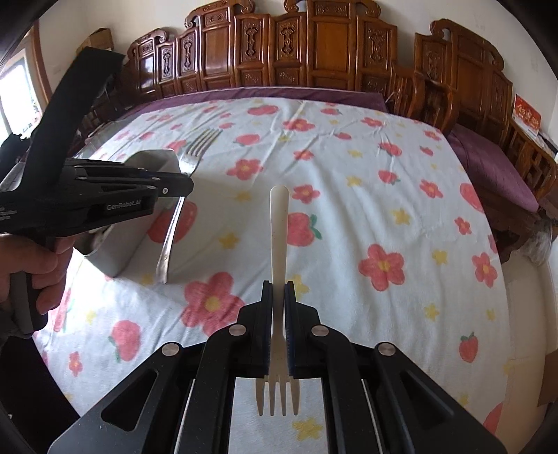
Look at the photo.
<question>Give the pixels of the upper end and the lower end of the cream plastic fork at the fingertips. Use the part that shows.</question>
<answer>279,185 and 277,415</answer>
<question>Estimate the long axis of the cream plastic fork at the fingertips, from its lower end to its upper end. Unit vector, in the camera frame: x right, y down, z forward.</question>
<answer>(0.01, -0.90, 0.43)</answer>
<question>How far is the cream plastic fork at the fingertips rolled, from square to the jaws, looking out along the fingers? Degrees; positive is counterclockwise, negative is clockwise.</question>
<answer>-1</answer>
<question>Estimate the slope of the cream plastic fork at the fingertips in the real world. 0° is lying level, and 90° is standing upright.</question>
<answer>13°.</answer>
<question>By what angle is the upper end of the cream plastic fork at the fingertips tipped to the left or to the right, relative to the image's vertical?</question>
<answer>Right by 1°.</answer>
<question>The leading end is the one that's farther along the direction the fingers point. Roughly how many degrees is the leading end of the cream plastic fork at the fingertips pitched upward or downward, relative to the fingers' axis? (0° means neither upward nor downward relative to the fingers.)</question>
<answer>Up by 52°.</answer>
